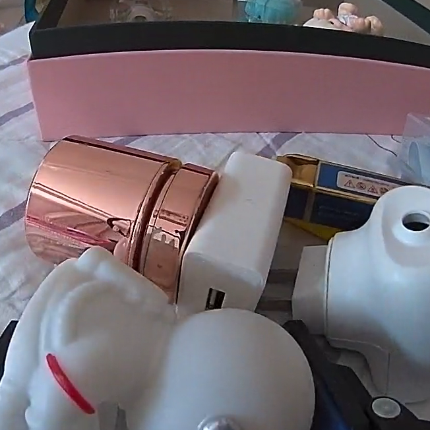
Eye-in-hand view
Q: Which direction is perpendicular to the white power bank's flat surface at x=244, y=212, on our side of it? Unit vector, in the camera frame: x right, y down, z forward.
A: [0.13, -0.69, -0.72]
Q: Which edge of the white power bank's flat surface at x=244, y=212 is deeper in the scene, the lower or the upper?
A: The upper edge.
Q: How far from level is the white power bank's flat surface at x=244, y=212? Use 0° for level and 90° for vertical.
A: 1°.
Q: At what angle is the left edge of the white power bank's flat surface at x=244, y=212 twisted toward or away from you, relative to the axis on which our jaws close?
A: 0°.
